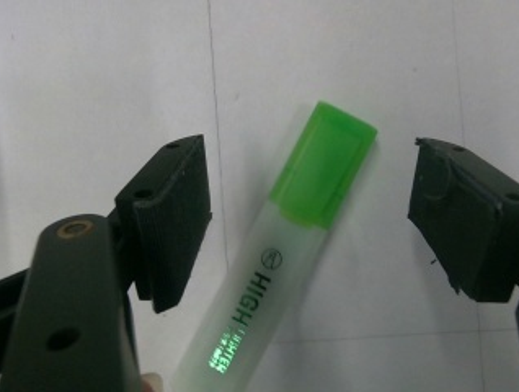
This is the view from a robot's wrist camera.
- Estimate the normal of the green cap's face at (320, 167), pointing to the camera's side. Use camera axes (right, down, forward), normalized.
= (-0.14, -0.02, -0.99)
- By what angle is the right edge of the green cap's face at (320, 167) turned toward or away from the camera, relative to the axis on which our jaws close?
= 3° toward.
